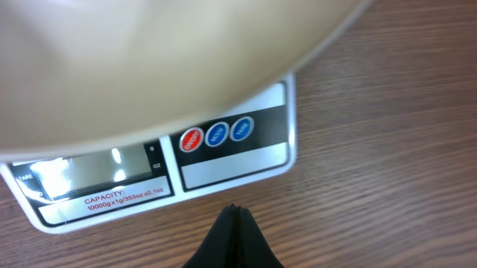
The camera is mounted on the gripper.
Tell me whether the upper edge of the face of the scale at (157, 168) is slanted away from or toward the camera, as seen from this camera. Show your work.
Normal (right, down, forward): x=0.27, y=0.33, z=-0.90
Result: Toward.
